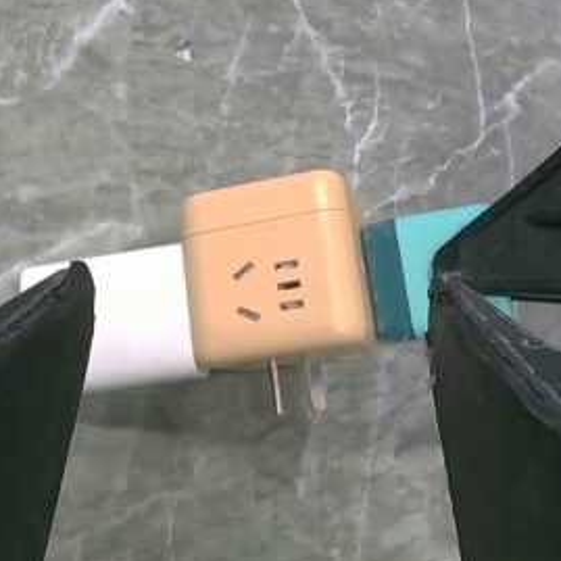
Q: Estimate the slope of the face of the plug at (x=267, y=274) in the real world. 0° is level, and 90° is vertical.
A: 45°
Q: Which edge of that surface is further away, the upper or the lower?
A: The upper edge
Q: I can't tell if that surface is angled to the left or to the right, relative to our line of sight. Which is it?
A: To the left
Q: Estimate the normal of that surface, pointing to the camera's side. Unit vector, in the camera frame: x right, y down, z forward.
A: x=-0.22, y=-0.13, z=-0.97
